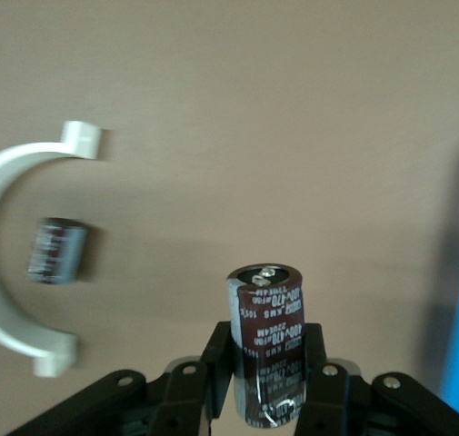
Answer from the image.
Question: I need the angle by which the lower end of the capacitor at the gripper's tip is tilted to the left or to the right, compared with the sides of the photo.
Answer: 2° right.

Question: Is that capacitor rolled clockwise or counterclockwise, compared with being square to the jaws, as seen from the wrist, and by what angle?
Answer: 0°.

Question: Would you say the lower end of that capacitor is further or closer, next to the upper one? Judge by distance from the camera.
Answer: Further.

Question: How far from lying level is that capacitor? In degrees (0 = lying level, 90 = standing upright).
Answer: 3°.

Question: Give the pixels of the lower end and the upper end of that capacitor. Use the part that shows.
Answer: [273, 427] and [267, 263]

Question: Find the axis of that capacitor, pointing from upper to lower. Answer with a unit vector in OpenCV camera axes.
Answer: (0.05, 0.99, 0.12)

